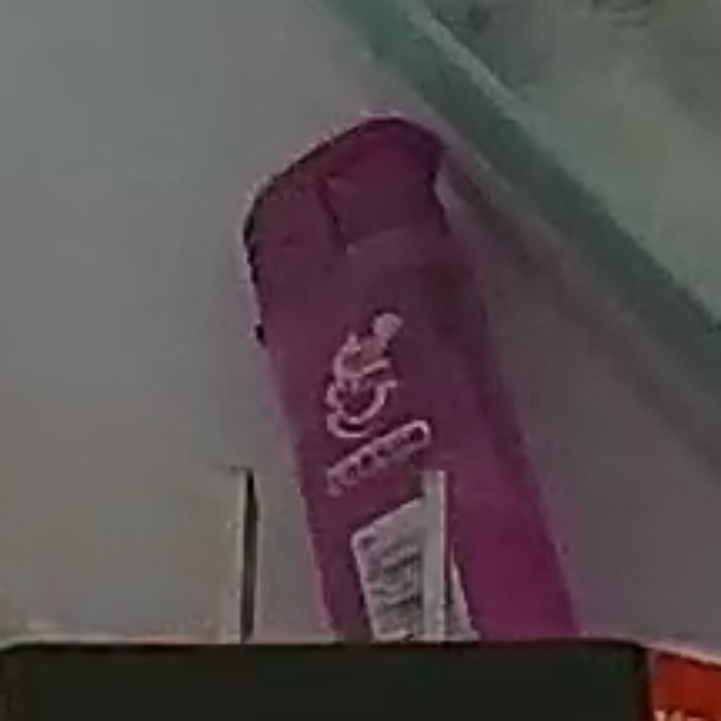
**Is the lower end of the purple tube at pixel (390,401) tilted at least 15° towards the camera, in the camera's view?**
Yes

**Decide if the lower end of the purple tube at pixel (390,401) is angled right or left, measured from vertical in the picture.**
Right

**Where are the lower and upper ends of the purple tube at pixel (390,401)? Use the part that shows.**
(464,668) and (316,134)

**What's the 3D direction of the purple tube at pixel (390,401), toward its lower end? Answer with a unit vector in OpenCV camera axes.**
(0.21, 0.77, -0.60)

